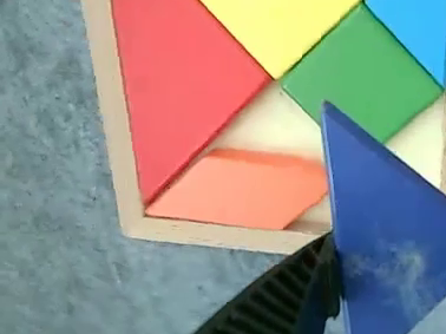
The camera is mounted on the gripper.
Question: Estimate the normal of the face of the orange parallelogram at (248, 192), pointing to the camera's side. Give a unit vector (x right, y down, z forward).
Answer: x=-0.43, y=0.35, z=-0.83

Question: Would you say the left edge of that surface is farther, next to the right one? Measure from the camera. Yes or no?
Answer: Yes.

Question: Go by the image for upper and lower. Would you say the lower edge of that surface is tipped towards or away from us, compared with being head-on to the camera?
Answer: Away.

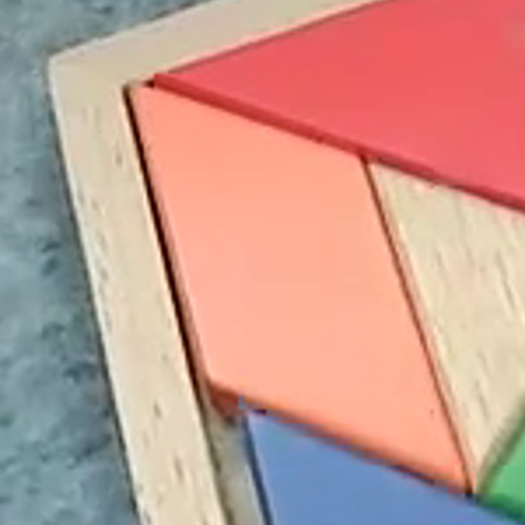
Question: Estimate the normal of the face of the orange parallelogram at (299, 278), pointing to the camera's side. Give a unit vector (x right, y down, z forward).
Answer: x=-0.18, y=-0.62, z=-0.76

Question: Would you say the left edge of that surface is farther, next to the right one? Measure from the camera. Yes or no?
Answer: Yes.

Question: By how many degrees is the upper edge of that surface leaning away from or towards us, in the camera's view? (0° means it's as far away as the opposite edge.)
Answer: 38° away.

